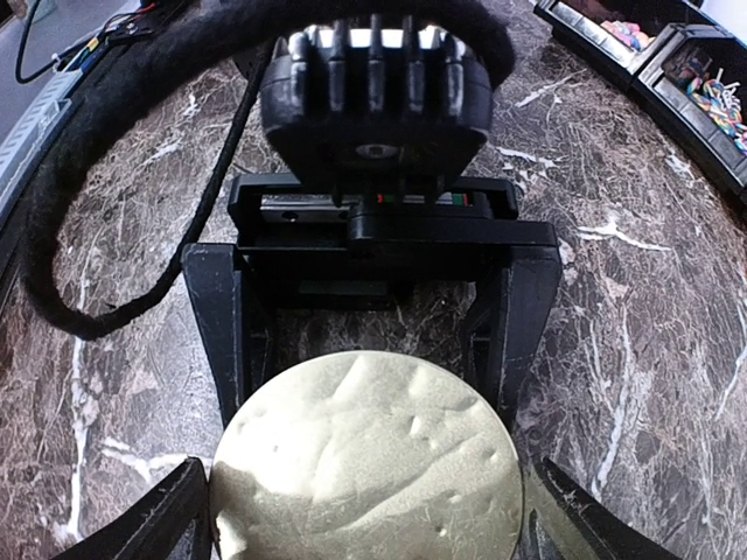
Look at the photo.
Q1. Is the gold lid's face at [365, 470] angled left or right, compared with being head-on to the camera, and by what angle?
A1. Left by 1 degree

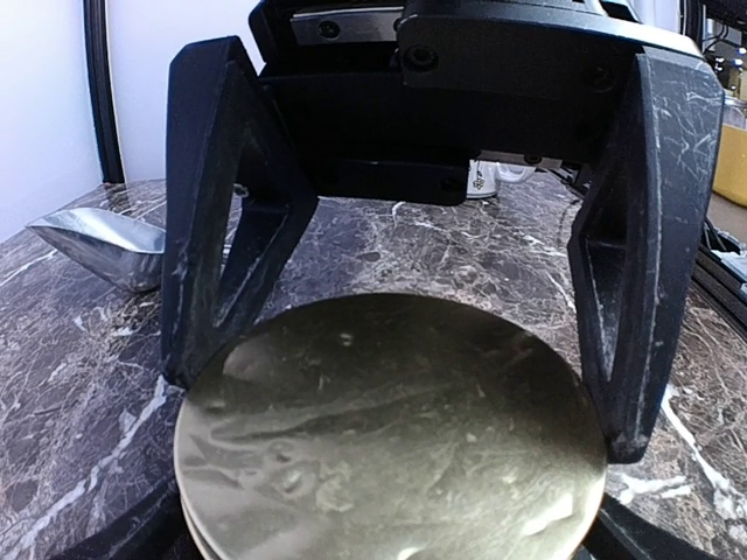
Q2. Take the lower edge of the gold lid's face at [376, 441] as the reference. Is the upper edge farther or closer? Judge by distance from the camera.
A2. Farther

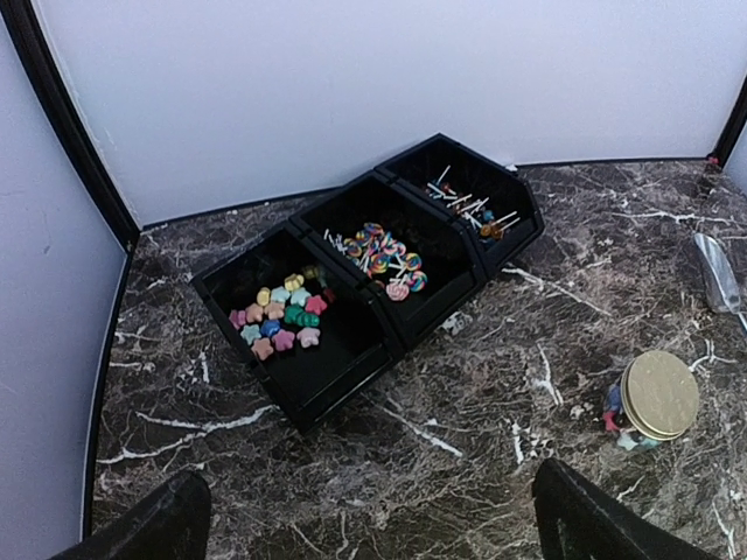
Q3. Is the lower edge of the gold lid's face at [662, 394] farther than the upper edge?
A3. Nope

